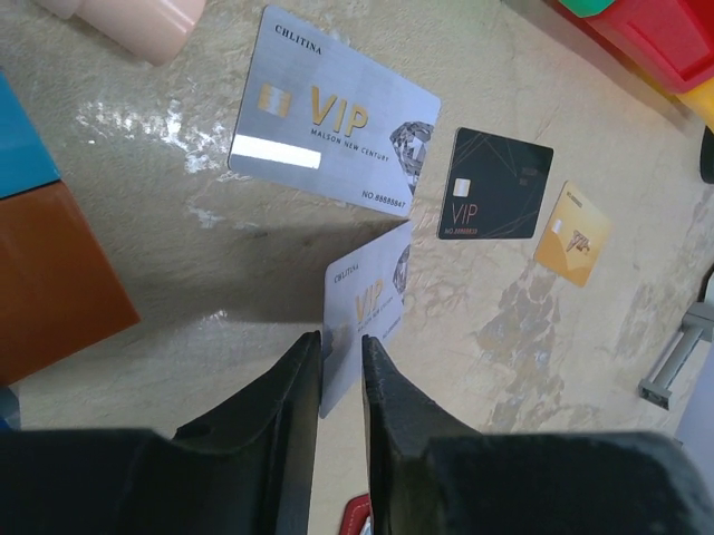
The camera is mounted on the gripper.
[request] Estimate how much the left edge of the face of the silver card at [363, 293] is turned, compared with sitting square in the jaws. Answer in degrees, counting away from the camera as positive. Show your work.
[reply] Normal (right, down, forward): (0.90, 0.15, -0.41)
Line between the fingertips: (1.00, 0.00, 0.00)
Result: -65
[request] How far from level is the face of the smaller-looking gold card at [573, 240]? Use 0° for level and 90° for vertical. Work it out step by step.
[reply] Normal (right, down, forward): (0.58, 0.29, -0.76)
Up: (0.58, 0.29, -0.76)
Result: 0 degrees
